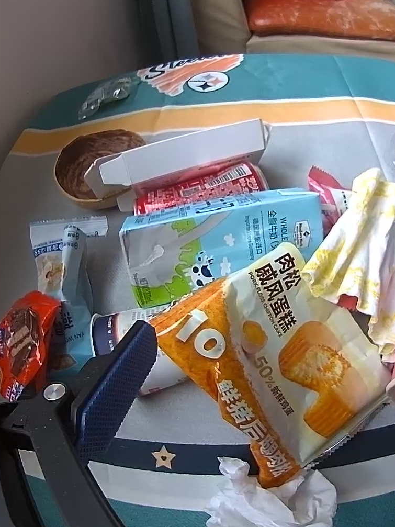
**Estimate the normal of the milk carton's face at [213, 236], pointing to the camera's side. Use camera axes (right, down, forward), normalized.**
x=0.11, y=0.39, z=-0.92

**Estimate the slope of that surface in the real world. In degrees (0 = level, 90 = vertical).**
56°.

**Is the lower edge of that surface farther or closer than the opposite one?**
Farther.

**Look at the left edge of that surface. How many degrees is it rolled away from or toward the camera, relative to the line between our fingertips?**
Toward by 20°.

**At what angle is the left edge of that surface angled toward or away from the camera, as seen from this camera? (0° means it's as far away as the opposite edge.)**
Toward by 9°.

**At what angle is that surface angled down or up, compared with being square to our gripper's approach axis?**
Down by 4°.

